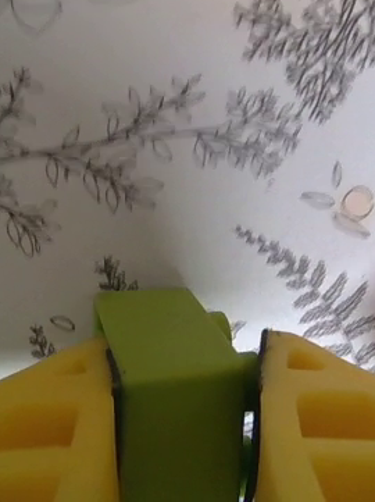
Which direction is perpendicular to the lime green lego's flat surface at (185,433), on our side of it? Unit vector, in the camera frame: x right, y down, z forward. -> x=0.33, y=0.32, z=-0.89
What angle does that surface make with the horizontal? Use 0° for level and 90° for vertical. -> 6°
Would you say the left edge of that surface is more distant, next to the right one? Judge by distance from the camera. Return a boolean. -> false
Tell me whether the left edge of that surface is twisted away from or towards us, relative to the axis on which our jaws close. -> towards
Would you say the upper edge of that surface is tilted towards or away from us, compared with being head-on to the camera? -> towards
